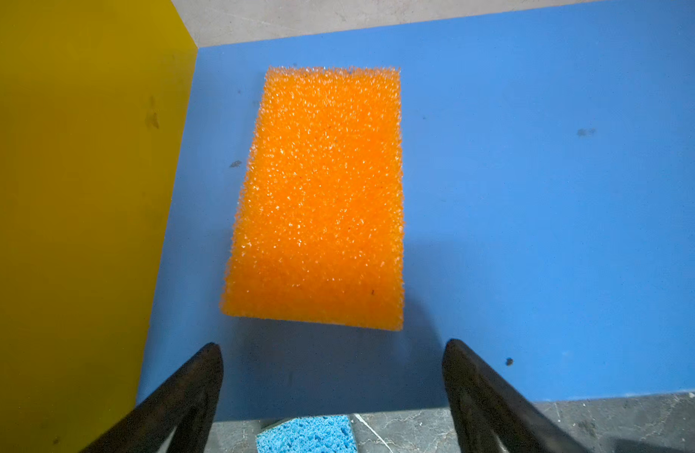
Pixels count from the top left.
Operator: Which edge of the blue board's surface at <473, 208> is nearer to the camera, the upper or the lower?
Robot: Lower
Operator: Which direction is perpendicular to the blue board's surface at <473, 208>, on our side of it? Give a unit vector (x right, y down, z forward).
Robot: (-0.01, -0.33, -0.95)
